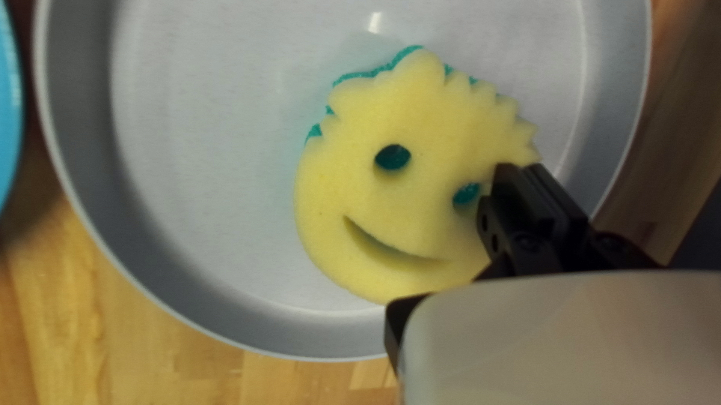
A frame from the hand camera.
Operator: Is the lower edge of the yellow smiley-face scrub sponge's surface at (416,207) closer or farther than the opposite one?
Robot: farther
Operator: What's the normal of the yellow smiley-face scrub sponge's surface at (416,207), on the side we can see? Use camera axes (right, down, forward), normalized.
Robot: (0.05, 0.36, -0.93)
